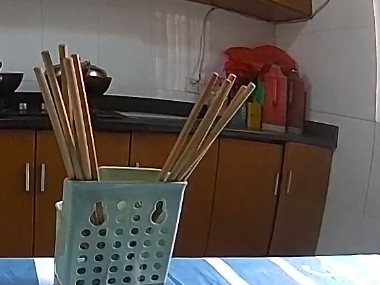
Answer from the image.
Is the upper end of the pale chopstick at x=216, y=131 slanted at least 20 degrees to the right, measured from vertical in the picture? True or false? True.
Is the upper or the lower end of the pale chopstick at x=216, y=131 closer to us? Upper.
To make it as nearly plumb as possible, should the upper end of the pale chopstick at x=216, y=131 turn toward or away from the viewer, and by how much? Turn it away from the viewer by 9 degrees.
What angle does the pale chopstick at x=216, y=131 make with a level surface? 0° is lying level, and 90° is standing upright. 59 degrees.
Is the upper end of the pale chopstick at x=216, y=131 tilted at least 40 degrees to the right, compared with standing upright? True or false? False.
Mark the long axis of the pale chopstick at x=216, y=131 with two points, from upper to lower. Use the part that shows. x=250, y=82 and x=180, y=180
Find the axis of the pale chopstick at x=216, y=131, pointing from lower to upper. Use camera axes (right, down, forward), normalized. [0.58, -0.78, -0.24]
